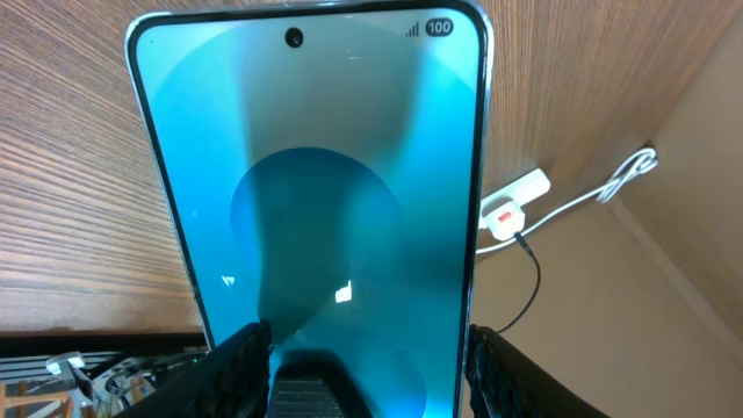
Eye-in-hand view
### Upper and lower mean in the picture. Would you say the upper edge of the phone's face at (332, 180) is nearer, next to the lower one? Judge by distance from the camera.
yes

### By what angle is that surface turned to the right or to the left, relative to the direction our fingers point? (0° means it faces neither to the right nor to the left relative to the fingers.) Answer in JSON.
{"direction": "left", "degrees": 2}

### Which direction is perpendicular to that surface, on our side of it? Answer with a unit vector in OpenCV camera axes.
x=-0.04, y=0.38, z=-0.92

